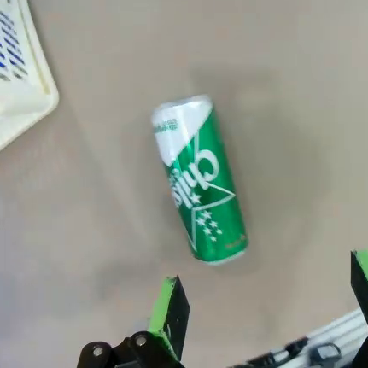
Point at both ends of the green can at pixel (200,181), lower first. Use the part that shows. (226,261) and (178,99)
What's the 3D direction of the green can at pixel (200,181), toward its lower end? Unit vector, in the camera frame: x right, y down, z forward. x=0.29, y=0.93, z=0.24
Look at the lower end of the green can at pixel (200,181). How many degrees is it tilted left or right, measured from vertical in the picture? Right by 16 deg
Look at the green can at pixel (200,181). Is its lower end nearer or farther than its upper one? Farther
